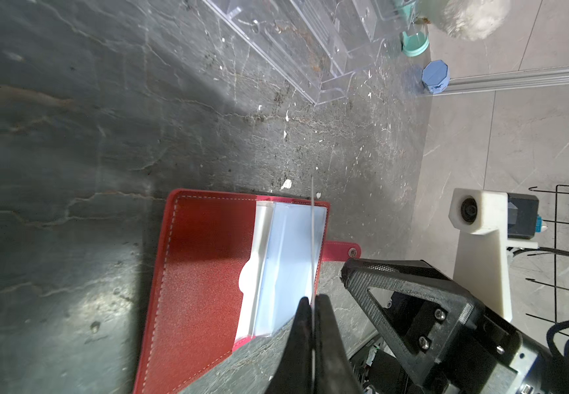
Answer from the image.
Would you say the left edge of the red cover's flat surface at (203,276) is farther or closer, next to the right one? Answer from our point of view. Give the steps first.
Normal (right, down, forward): x=0.72, y=0.20, z=-0.67
Result: closer

